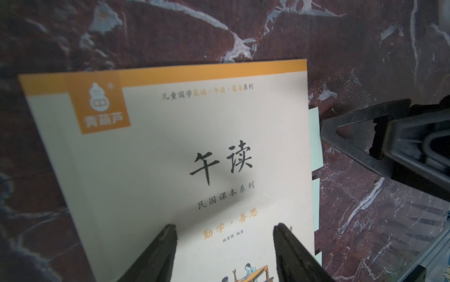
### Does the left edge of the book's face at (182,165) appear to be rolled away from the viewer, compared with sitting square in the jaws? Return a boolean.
False

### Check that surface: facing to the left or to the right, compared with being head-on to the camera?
Right.

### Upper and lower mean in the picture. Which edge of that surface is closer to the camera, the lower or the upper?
Upper.

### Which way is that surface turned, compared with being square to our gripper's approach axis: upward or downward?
Up.

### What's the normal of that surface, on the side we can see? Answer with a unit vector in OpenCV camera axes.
(0.39, 0.14, -0.91)

